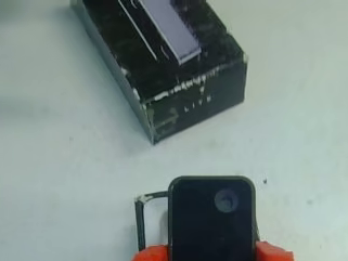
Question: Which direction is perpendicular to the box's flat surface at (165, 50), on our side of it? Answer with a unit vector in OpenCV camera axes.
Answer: [-0.09, -0.64, -0.77]

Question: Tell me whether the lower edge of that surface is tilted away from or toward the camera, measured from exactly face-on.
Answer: Toward the camera.

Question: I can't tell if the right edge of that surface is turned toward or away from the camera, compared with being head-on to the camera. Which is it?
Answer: Toward the camera.

